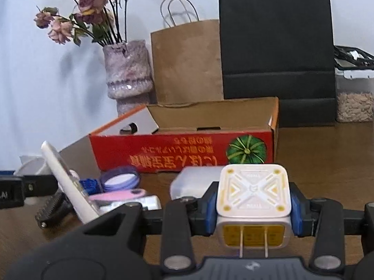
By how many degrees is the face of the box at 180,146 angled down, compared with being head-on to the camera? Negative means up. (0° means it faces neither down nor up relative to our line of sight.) 27
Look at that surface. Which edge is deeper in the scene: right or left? The left edge
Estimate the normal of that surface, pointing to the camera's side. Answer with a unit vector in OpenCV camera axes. [-0.35, 0.40, -0.85]
